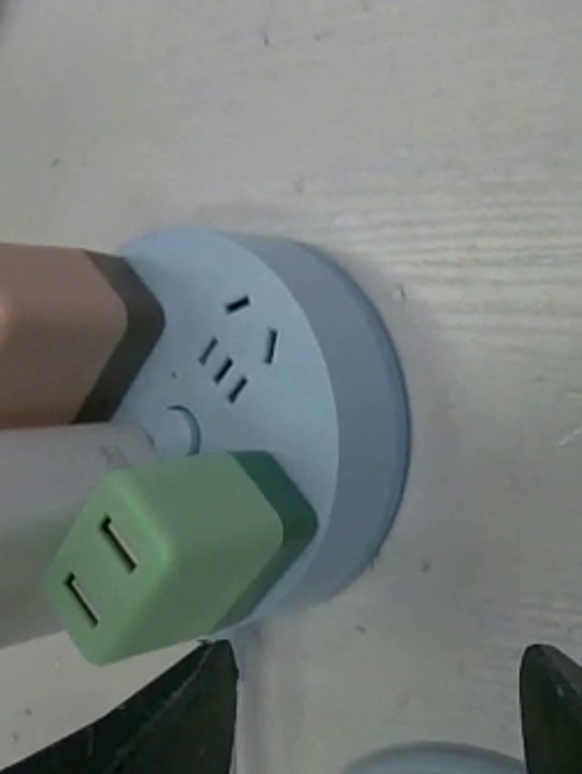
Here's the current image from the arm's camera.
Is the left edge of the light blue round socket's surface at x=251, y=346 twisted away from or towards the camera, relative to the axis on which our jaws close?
away
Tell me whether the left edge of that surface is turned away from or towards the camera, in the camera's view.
away
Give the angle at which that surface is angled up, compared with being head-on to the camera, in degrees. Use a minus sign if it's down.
5
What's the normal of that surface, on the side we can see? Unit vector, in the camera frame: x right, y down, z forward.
x=-0.58, y=-0.04, z=-0.81
